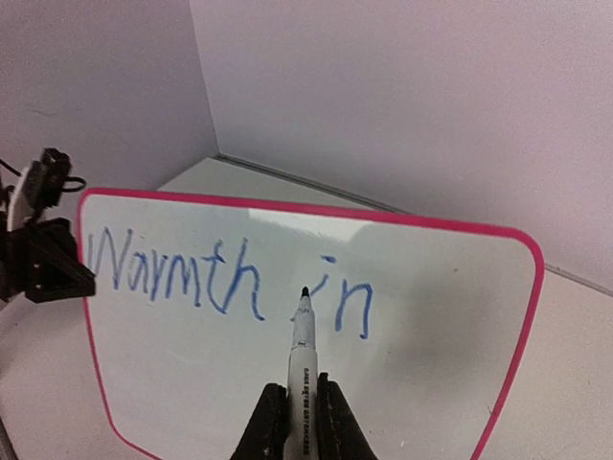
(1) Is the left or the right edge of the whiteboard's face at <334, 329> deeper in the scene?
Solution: left
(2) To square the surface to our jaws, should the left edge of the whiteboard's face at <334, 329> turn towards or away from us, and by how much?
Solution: turn it 17° towards us
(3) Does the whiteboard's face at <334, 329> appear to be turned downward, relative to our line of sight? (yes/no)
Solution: yes
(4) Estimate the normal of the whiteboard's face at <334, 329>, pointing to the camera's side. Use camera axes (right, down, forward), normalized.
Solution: [-0.27, 0.13, -0.95]
